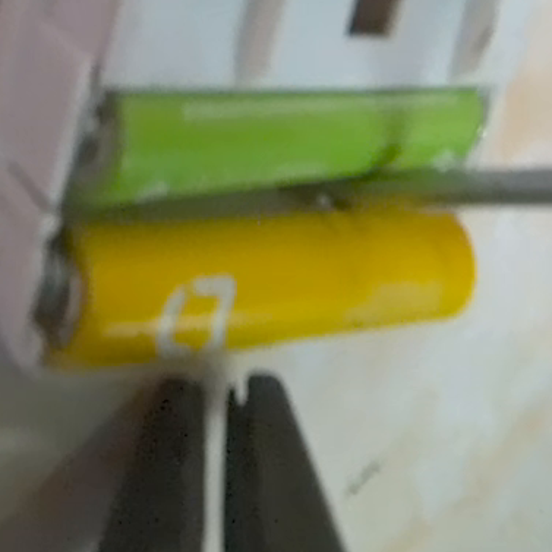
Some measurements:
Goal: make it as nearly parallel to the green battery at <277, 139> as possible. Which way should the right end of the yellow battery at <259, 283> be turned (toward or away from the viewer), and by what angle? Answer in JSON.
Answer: {"turn": "away", "degrees": 2}
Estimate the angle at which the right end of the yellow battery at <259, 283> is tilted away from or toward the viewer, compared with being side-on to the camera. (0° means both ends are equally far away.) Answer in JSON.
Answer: {"direction": "away", "degrees": 39}
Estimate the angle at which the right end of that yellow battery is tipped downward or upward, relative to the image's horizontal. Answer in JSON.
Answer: {"direction": "up", "degrees": 6}
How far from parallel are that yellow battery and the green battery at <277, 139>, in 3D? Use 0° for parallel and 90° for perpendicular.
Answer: 4 degrees
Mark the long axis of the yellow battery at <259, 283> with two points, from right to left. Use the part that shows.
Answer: <473, 261> and <45, 305>
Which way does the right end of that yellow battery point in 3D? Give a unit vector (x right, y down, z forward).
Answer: x=0.79, y=-0.08, z=0.61
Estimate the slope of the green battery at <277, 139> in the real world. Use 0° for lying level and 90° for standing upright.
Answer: 3 degrees
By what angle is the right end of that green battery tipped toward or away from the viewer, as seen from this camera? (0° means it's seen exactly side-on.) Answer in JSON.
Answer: {"direction": "away", "degrees": 43}
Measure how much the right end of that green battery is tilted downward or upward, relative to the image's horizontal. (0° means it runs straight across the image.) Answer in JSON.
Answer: {"direction": "up", "degrees": 4}
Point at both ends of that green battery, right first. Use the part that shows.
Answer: <489, 123> and <69, 153>
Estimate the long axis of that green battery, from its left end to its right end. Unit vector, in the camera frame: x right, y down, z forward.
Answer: x=0.76, y=-0.13, z=0.64
